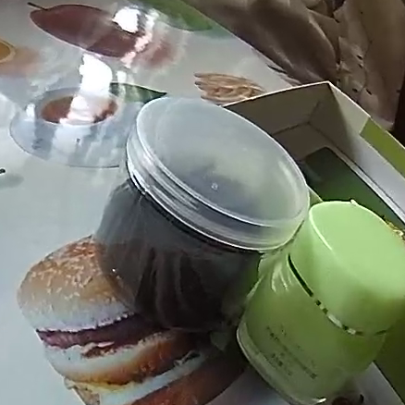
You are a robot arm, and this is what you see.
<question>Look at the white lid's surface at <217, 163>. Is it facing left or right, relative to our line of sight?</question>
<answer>right</answer>
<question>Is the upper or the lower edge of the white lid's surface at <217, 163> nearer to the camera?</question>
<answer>lower</answer>
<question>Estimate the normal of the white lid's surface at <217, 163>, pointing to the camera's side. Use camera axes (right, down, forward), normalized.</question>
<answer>[0.41, -0.70, -0.58]</answer>
